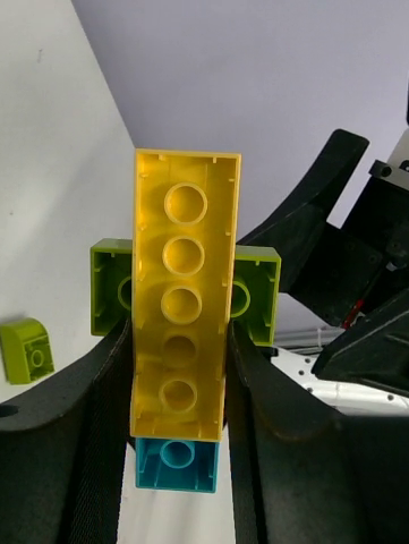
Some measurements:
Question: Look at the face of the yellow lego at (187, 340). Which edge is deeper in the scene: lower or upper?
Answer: lower

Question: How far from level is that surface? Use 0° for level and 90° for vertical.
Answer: 76 deg

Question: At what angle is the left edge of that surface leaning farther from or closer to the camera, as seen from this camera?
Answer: farther by 3 deg

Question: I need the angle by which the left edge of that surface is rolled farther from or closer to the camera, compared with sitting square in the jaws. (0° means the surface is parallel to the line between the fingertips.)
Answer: farther by 1 deg

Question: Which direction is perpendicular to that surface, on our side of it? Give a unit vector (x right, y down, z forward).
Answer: x=-0.01, y=0.24, z=-0.97

